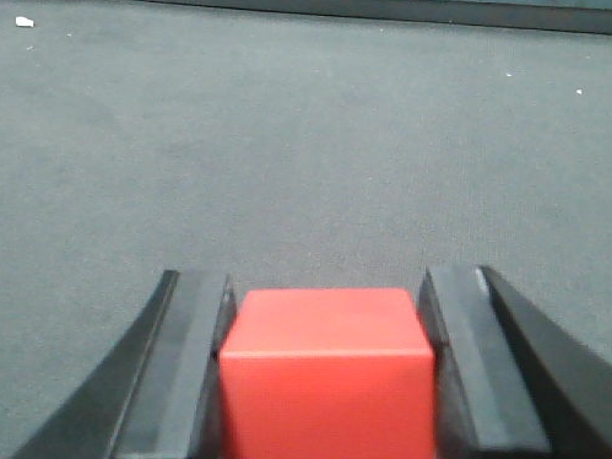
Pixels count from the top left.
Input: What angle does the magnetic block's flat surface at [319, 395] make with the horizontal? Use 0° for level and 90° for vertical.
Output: 64 deg
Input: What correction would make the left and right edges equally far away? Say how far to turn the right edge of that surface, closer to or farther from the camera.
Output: turn it closer to the camera by 3 deg
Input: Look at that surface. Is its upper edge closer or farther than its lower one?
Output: closer
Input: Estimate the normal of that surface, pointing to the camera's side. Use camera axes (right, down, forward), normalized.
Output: (0.02, 0.25, -0.97)
